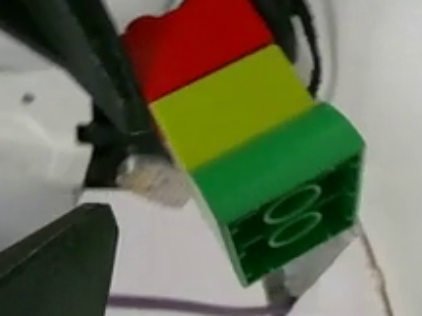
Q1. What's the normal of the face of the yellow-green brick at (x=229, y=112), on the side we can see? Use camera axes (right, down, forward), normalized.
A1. (-0.14, -0.42, -0.89)

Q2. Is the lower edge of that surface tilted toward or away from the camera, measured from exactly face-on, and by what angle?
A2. 29 degrees toward.

